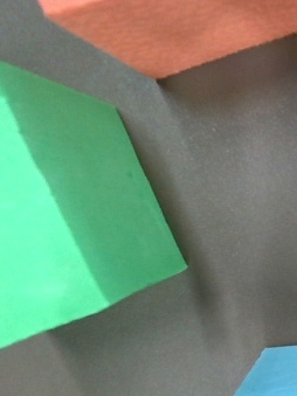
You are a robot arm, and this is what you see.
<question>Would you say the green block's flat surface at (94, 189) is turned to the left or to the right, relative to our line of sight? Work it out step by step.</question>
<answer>Normal (right, down, forward): [0.85, -0.38, -0.36]
Result: right</answer>
